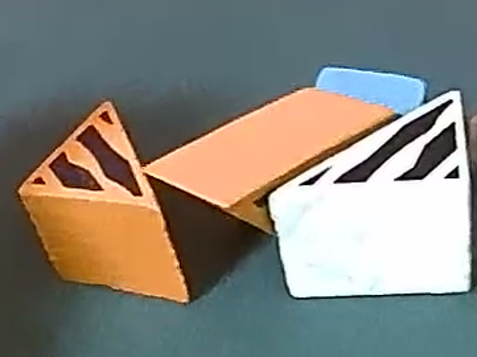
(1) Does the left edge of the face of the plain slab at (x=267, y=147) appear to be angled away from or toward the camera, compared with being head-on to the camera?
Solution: Away.
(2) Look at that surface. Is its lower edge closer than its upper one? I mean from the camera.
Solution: Yes.
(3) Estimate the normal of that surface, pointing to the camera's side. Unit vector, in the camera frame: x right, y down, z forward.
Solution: x=-0.13, y=-0.87, z=-0.48
